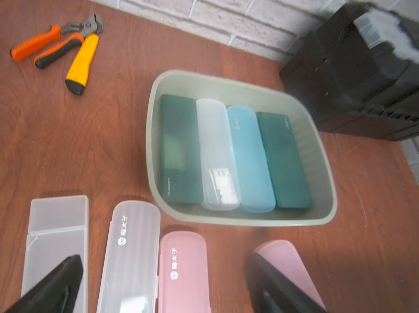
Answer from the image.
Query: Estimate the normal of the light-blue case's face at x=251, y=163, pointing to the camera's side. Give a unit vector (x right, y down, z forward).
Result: [0.42, -0.36, -0.84]
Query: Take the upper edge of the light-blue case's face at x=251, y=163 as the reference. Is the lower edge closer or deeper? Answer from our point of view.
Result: Closer
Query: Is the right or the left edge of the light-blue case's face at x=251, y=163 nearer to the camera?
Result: The left edge
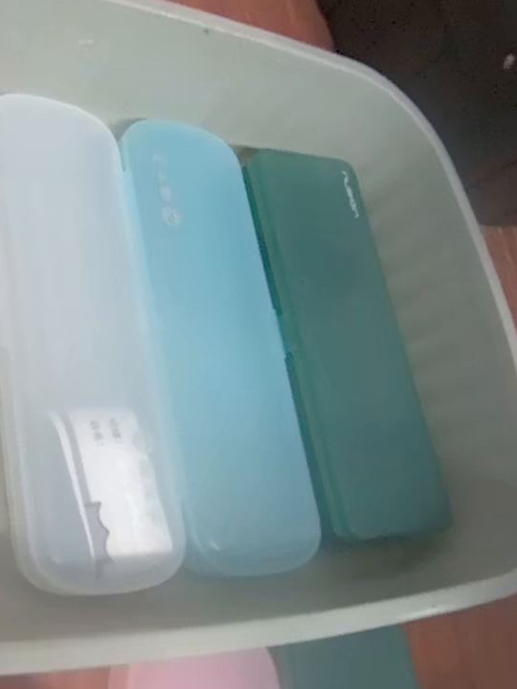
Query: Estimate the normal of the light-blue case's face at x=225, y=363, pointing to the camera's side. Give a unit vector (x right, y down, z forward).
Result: [0.64, -0.35, -0.68]
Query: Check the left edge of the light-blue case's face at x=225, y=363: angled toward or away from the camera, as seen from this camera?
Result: Toward
